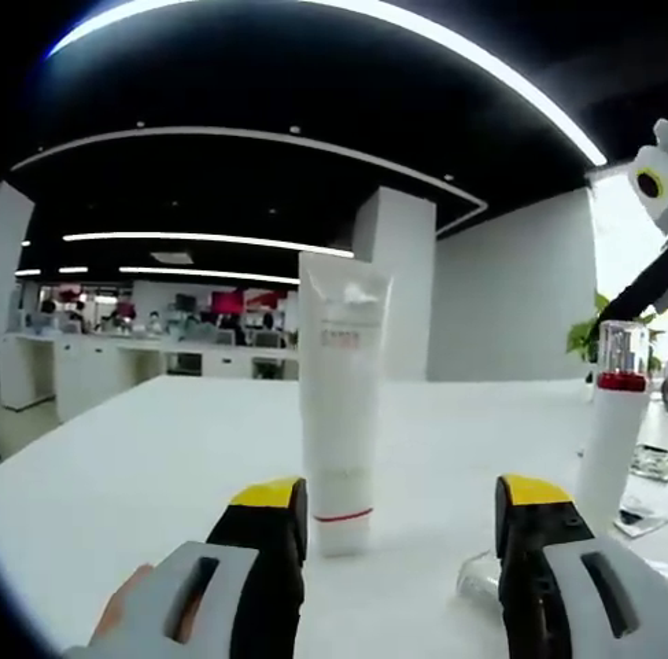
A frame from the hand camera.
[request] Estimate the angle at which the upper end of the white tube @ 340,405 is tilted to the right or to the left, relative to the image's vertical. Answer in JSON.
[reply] {"direction": "right", "degrees": 1}
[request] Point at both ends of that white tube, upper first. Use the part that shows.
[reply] 348,254 and 343,555
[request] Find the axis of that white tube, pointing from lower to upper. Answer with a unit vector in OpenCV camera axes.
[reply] x=0.05, y=-1.00, z=0.07
